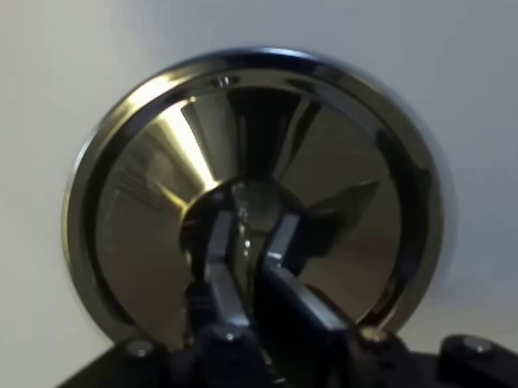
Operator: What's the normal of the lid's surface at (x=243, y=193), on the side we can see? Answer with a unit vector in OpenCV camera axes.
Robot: x=0.04, y=0.30, z=-0.95
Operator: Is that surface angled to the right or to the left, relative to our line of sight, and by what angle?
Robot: 1 degree to the right.
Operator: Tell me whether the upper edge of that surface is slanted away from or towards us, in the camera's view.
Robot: Towards us.
